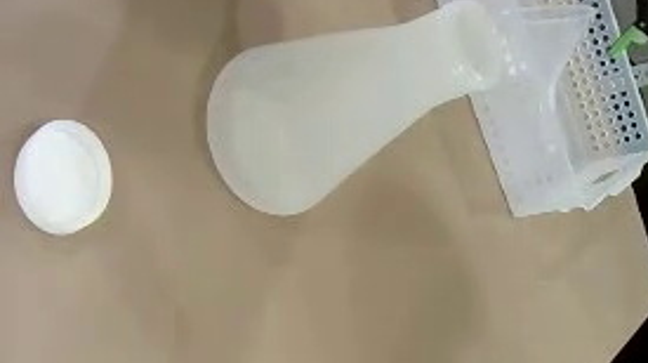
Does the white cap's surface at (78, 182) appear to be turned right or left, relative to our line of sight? Right.
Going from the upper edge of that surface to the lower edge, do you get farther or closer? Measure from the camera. Closer.
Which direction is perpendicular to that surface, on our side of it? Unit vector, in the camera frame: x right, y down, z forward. x=0.71, y=-0.22, z=-0.67
